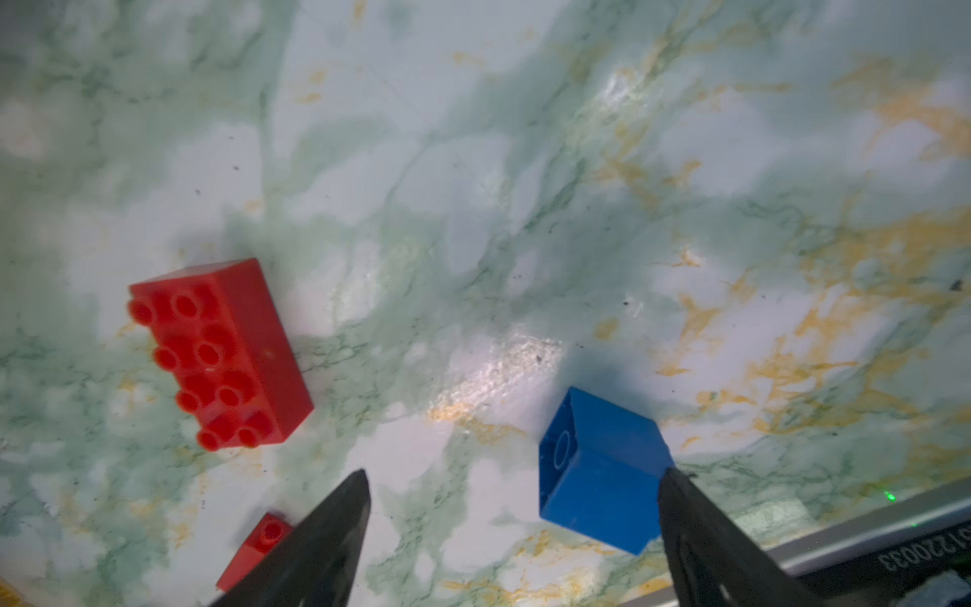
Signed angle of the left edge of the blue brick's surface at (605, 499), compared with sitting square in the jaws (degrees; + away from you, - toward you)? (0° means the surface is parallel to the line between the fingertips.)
4
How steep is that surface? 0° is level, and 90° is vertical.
2 deg
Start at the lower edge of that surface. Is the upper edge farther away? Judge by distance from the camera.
no
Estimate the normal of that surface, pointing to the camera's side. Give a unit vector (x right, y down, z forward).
x=-0.12, y=0.32, z=-0.94
